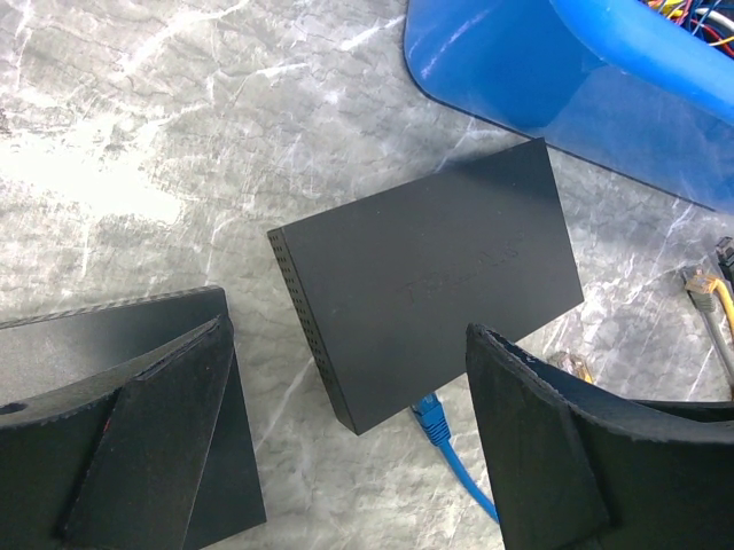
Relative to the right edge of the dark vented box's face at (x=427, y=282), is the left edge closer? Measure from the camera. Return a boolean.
true
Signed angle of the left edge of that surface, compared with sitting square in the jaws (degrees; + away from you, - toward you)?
-26
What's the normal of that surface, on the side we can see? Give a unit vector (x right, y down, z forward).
(0.44, 0.01, -0.90)
